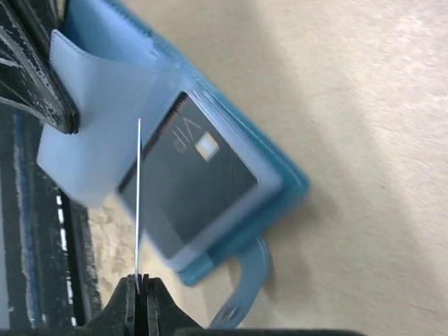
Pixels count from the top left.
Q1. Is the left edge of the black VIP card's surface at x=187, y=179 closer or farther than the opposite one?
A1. Farther

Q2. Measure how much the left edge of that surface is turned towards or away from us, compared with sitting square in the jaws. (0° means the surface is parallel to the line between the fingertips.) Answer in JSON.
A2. {"direction": "away", "degrees": 43}

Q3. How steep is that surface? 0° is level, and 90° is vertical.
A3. 24°

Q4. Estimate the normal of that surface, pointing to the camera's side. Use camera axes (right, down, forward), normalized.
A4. x=-0.52, y=0.27, z=-0.81

